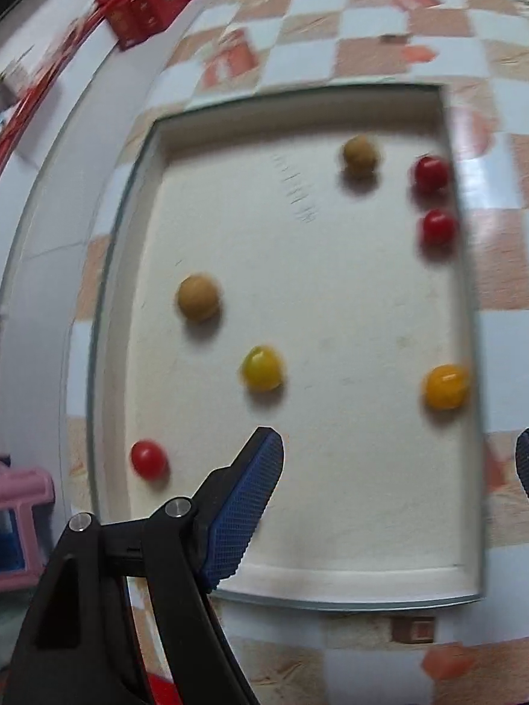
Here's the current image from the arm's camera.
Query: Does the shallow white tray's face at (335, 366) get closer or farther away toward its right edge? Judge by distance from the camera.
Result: Closer
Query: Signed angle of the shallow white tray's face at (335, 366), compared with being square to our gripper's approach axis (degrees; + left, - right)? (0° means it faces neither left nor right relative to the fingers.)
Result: -1
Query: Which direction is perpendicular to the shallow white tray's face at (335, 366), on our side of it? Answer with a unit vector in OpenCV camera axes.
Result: (-0.33, -0.16, -0.93)
